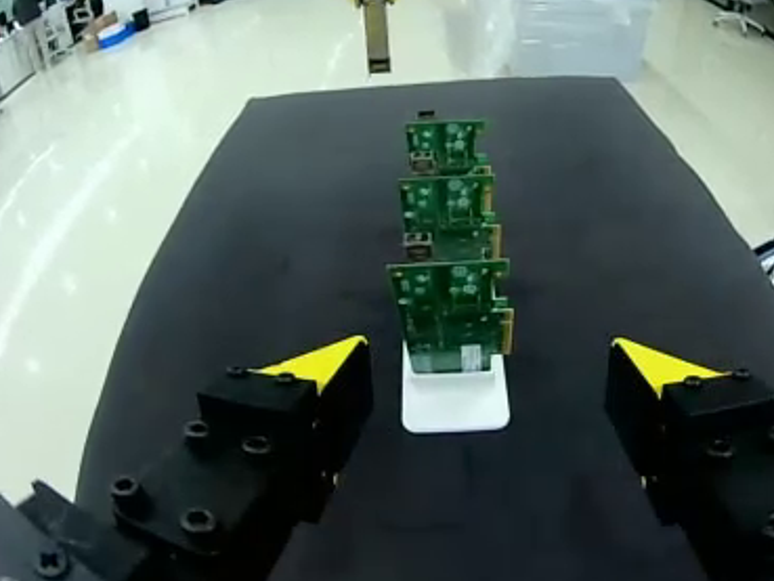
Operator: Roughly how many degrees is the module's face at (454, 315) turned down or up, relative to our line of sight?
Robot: Down by 53°
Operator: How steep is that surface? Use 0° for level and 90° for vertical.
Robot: 89°
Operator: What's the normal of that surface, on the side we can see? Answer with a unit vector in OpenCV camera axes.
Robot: (-0.06, 0.76, -0.64)
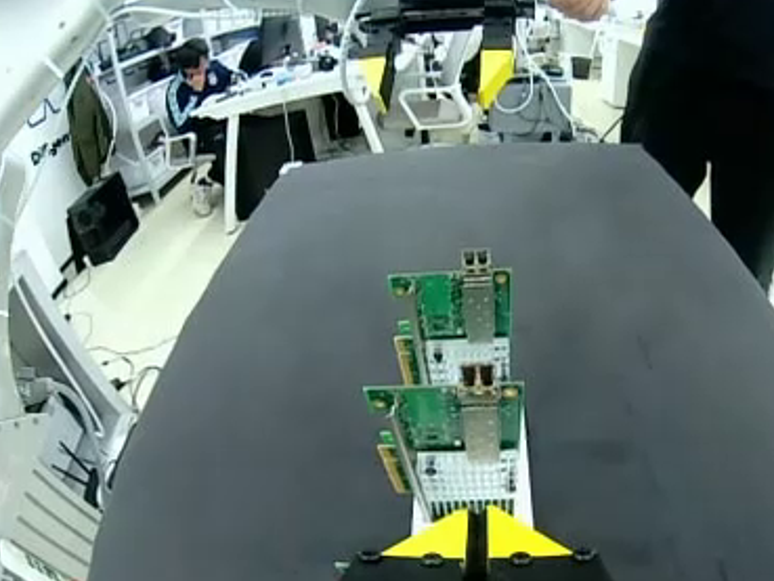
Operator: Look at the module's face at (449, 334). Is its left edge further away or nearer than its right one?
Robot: Further away
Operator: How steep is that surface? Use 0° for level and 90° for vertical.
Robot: 79°
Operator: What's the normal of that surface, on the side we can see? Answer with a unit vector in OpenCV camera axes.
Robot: (-0.30, 0.47, -0.83)
